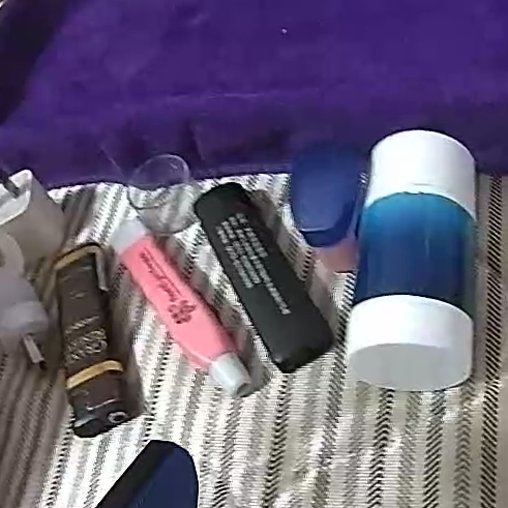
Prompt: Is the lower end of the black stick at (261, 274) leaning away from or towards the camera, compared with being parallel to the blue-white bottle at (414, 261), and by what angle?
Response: 11° towards.

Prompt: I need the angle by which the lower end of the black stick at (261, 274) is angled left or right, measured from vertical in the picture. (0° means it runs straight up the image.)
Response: 30° right.

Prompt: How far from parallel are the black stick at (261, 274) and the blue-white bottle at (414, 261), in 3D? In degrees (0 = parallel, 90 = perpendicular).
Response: 36°.

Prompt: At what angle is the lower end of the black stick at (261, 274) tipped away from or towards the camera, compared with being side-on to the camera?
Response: 38° towards.

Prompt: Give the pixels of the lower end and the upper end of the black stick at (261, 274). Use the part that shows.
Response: (312, 360) and (213, 187)

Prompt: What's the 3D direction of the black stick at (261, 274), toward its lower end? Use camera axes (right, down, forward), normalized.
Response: [0.39, 0.67, -0.63]

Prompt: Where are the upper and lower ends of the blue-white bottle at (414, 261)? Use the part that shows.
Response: (423, 131) and (407, 391)

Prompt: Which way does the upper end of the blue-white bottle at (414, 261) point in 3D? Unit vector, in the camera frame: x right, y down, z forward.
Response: [0.17, -0.86, 0.47]

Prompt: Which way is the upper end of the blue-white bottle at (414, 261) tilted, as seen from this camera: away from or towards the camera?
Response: Away.

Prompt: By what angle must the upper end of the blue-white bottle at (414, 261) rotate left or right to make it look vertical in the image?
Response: Turn it 3° left.

